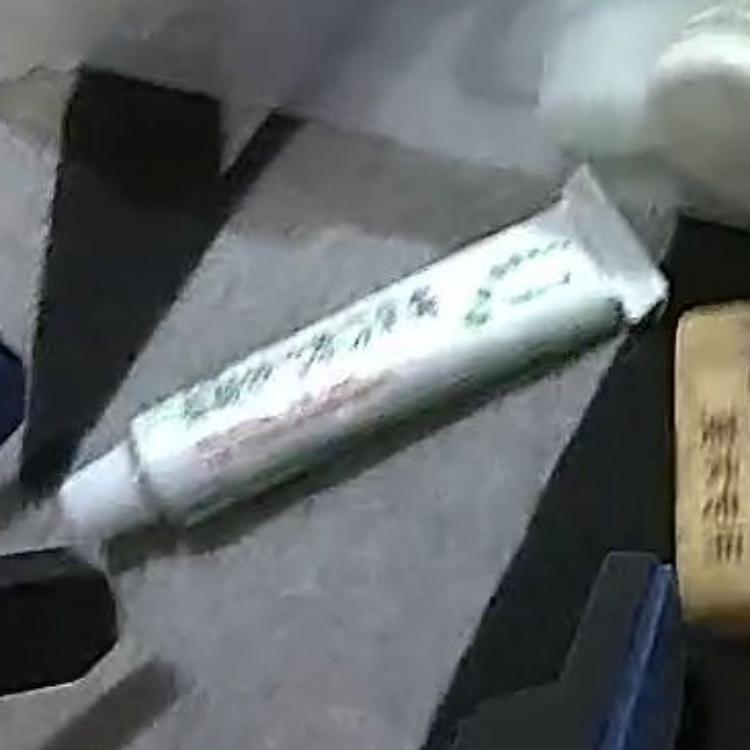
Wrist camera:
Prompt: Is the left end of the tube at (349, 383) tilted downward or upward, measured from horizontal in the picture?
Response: down

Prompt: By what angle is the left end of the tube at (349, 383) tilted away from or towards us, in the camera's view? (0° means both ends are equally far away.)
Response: 5 deg away

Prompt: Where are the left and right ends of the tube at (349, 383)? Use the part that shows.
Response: (60, 535) and (646, 236)

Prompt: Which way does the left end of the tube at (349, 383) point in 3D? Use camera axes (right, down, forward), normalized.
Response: x=-0.89, y=0.45, z=0.07

